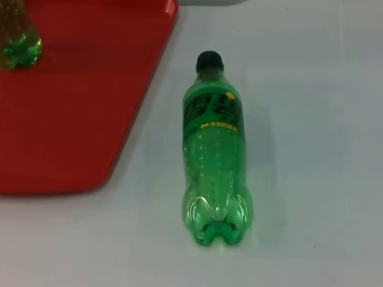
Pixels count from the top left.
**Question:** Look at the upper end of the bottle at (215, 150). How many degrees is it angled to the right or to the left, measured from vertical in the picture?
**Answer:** to the left by 3 deg

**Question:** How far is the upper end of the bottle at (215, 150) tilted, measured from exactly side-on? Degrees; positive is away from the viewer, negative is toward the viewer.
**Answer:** 39

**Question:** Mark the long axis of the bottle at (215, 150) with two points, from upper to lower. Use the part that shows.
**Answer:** (209, 51) and (220, 245)

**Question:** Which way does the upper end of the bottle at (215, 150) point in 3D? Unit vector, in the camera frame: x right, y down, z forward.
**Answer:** [-0.02, -0.78, 0.62]

